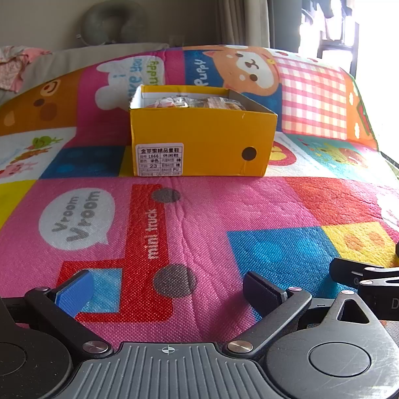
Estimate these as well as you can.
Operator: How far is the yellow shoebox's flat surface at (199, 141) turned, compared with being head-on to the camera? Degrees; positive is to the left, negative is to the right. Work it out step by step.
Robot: Normal (right, down, forward): [0.16, 0.55, -0.82]
Result: -11
